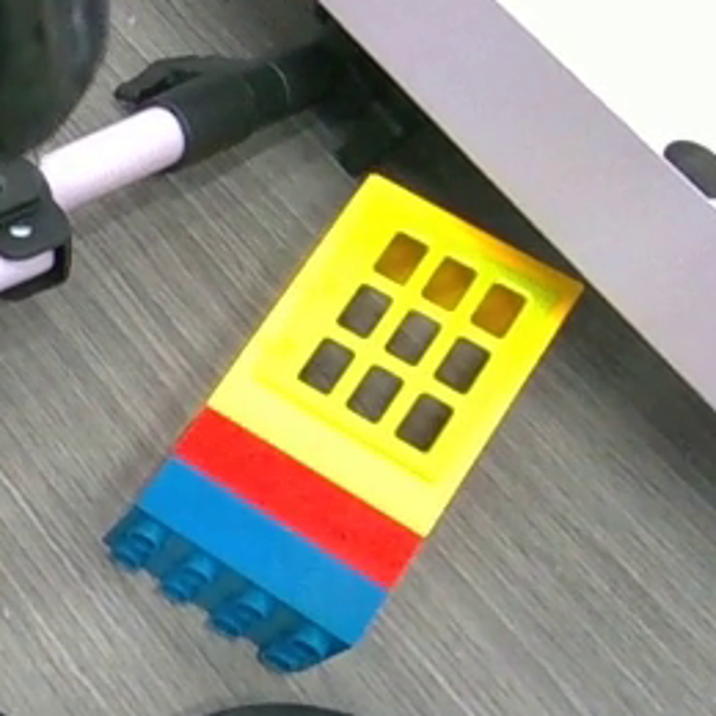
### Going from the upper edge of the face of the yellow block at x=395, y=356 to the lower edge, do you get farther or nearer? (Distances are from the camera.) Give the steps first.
Normal (right, down, forward): [0.39, -0.45, -0.80]
Result: nearer

